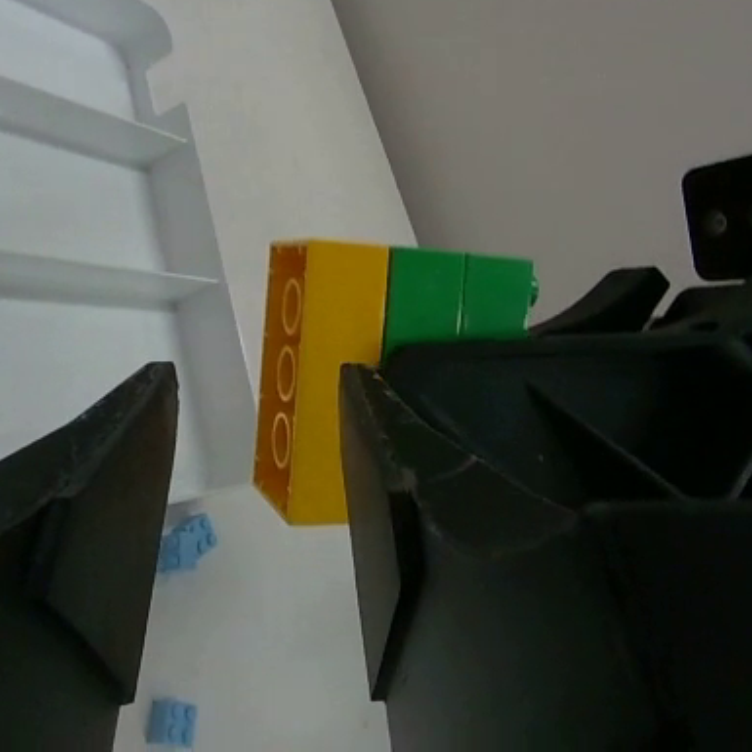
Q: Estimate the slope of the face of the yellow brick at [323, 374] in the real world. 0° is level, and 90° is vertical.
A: 47°.
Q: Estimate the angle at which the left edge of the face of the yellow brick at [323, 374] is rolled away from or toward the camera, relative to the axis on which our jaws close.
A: Toward the camera by 16°.
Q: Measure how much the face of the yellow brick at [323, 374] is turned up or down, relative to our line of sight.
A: Down by 9°.
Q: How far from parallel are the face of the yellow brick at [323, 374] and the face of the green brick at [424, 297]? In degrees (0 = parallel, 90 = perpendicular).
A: 3°.
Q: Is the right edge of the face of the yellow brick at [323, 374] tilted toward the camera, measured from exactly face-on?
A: No.
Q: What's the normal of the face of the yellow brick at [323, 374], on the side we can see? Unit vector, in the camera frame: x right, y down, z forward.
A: [0.38, 0.16, -0.91]
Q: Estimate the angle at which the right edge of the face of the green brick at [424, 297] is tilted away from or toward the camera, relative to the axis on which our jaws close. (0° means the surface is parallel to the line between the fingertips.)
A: Away from the camera by 19°.
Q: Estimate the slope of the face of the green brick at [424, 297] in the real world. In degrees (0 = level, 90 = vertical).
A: 44°.
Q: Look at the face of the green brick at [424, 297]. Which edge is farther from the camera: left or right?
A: The right edge.
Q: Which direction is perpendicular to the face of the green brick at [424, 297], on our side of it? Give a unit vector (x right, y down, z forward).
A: [0.42, 0.13, -0.90]
